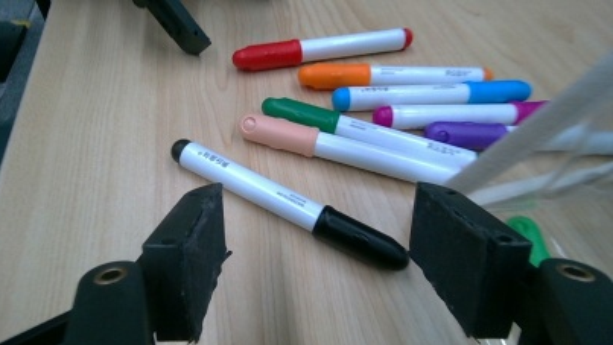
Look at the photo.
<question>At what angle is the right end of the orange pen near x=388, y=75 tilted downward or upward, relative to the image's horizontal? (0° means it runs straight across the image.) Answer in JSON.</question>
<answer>{"direction": "none", "degrees": 0}</answer>
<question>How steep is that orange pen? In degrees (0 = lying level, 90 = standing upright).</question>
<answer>0°</answer>
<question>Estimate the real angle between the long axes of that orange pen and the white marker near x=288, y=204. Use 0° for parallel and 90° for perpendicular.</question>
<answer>31°</answer>
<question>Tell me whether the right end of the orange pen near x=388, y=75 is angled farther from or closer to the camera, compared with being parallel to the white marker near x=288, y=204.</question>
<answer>farther</answer>
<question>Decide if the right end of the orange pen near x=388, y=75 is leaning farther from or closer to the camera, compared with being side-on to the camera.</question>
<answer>farther</answer>
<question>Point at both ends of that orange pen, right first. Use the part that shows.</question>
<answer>x=492, y=76 and x=298, y=75</answer>
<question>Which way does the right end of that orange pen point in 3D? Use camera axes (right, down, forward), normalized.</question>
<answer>[0.99, -0.02, 0.12]</answer>
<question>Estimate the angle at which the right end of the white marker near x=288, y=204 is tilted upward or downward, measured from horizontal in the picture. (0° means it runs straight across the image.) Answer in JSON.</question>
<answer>{"direction": "down", "degrees": 26}</answer>
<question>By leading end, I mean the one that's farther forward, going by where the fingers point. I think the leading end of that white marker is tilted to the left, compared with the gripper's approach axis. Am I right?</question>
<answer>yes</answer>
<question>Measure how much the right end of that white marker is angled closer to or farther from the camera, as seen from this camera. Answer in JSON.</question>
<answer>{"direction": "closer", "degrees": 13}</answer>
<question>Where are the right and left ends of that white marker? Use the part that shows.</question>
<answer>x=407, y=263 and x=172, y=146</answer>
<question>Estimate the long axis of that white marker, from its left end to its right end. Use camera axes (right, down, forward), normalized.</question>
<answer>[0.89, 0.42, -0.19]</answer>
